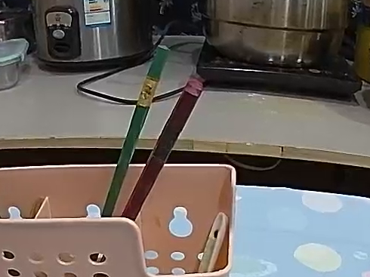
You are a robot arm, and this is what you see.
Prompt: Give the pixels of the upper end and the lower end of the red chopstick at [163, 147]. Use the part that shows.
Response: [199, 77] and [127, 218]

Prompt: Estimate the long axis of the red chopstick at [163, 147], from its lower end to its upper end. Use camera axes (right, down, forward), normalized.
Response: [0.43, -0.81, -0.41]

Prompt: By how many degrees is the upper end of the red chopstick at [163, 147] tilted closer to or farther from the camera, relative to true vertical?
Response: closer by 6°

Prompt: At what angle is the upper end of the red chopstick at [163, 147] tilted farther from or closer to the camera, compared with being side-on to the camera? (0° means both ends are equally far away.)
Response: closer by 27°

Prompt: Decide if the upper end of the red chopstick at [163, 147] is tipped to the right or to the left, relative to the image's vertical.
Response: right

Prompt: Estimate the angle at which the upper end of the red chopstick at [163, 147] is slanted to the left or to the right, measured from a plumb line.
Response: right by 26°

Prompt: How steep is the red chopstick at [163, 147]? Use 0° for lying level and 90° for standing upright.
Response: 63°

